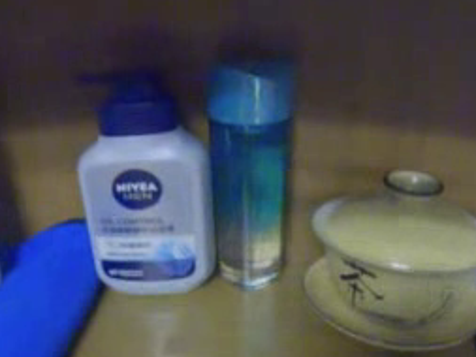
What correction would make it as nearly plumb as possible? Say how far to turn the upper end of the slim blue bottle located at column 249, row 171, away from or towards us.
Turn it away from us by 4 degrees.
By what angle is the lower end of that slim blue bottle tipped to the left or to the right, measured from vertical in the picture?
Left by 1 degree.
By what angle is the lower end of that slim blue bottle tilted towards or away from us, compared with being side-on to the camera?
Away by 27 degrees.
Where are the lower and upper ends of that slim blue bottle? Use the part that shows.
column 247, row 286 and column 251, row 60
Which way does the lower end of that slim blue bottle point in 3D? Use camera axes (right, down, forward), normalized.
(0.00, 0.90, 0.44)
